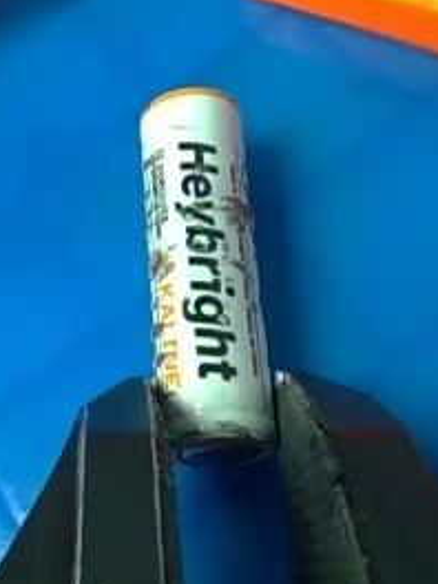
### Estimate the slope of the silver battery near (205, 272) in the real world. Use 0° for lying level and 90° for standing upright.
1°

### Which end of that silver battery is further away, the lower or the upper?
the upper end

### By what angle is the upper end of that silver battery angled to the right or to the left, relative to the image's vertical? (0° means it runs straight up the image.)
to the left by 6°

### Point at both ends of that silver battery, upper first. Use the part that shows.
(186, 88) and (223, 451)

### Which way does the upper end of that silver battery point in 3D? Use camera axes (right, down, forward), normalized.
(-0.10, -0.88, 0.46)

